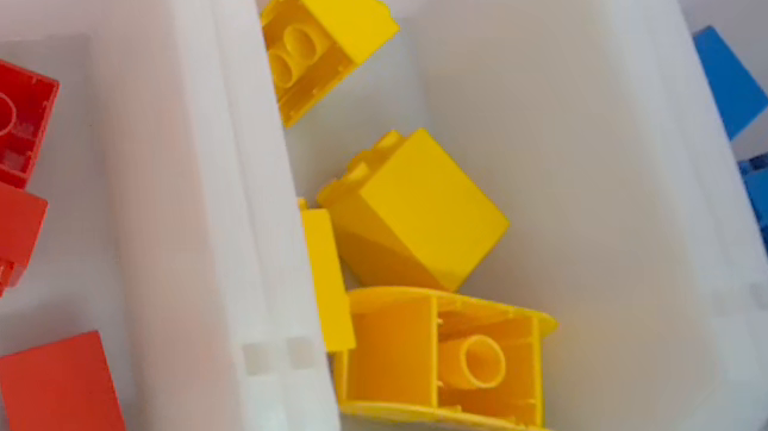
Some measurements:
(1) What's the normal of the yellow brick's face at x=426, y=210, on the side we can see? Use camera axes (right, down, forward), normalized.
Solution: [0.49, -0.28, -0.82]
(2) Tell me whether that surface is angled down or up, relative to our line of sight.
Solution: up
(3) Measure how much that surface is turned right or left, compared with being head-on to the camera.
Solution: 34° right
